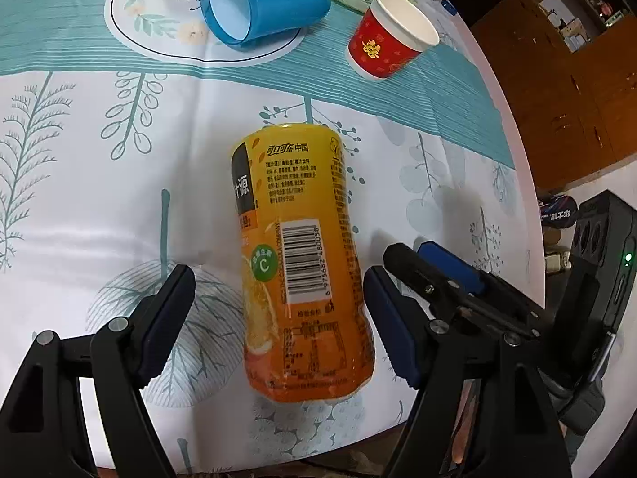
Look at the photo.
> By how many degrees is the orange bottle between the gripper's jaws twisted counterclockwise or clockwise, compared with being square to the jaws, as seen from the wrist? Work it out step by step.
Ends: upper <280, 125>; lower <314, 401>
Axis, lower to upper (right, down, forward): [-0.15, -0.98, 0.14]
Fingers: [-0.16, -0.40, 0.90]
Result: Counterclockwise by 8°
